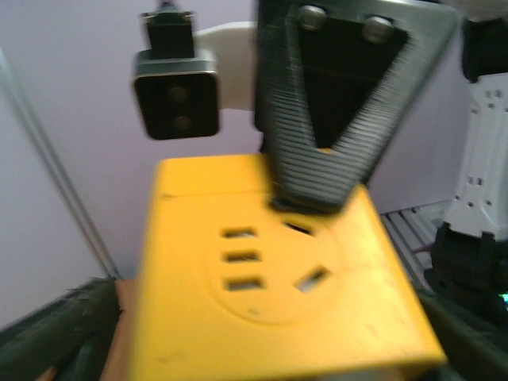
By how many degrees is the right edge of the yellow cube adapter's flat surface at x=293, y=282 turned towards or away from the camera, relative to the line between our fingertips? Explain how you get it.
Normal (right, down, forward): (-0.01, -0.61, -0.79)
Line between the fingertips: (1.00, 0.01, -0.01)
Result: 1° towards the camera
